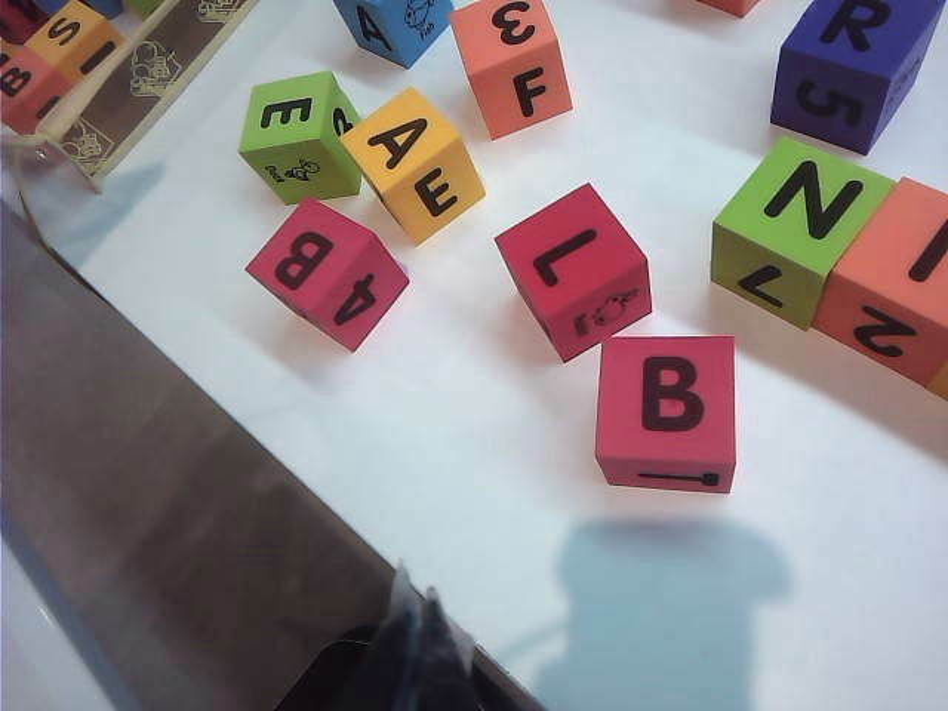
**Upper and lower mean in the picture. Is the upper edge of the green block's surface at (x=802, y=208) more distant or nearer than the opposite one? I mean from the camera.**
More distant

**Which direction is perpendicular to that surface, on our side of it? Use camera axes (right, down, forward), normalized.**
(-0.29, -0.39, -0.87)

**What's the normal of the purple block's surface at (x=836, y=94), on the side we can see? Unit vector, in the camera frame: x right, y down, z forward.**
(-0.60, 0.78, -0.16)

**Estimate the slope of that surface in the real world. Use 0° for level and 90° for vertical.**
89°

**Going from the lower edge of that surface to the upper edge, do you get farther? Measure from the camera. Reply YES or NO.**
NO

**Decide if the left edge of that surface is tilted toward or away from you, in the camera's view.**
Away from me

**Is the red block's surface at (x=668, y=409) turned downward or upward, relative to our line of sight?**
Upward

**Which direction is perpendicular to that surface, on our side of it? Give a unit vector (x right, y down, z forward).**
(-0.28, -0.39, -0.88)

